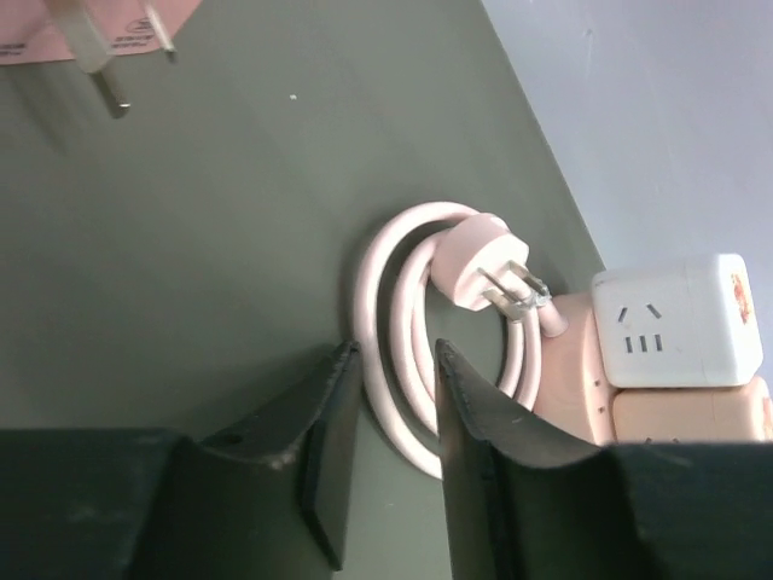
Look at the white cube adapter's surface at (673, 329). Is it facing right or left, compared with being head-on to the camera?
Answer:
Left
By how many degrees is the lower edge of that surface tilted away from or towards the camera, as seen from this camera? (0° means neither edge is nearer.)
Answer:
9° away
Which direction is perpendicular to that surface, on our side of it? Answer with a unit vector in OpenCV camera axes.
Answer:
[-0.70, 0.08, -0.71]
